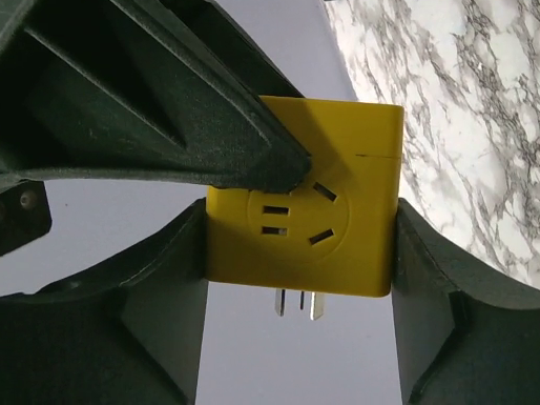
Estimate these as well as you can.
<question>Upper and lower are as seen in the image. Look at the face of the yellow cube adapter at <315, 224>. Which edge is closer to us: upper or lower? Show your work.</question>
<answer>Normal (right, down, forward): [-0.17, 0.13, -0.98]
Result: Upper.</answer>
